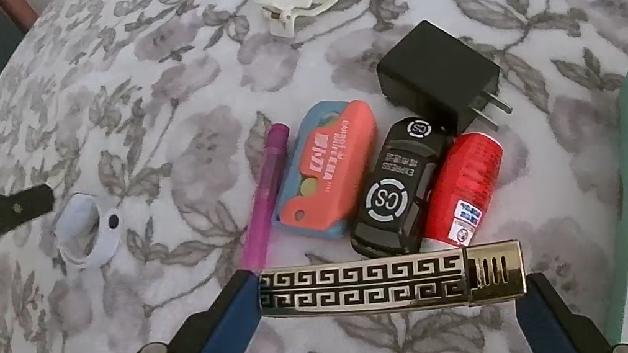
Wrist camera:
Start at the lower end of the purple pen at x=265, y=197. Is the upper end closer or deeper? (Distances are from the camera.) deeper
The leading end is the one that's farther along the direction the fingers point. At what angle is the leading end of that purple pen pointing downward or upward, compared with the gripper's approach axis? 51° up
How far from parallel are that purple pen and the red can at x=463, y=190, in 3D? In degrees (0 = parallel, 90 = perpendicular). 19°
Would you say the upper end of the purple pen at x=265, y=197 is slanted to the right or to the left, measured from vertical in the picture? right
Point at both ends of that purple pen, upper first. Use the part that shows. x=282, y=123 and x=252, y=272
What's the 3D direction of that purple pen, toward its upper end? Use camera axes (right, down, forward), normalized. [0.16, -0.91, 0.38]
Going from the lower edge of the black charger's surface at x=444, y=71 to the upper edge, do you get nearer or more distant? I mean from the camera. more distant
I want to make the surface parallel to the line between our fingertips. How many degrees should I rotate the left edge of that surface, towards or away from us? turn it 6° towards us
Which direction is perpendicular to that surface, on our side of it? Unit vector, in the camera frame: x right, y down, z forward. [-0.28, -0.33, -0.90]
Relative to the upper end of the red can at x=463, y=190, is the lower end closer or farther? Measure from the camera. closer
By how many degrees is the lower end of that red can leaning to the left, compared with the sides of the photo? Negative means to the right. 19
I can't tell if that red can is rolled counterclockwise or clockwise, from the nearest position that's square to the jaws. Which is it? CW
